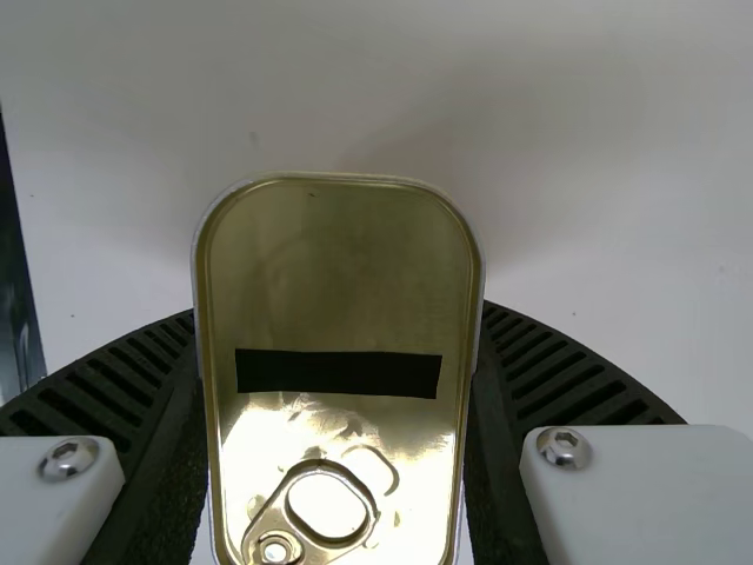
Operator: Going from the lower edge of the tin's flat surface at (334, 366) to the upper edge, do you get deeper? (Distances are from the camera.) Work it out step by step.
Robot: Normal (right, down, forward): (0.07, 0.18, -0.98)
Result: no
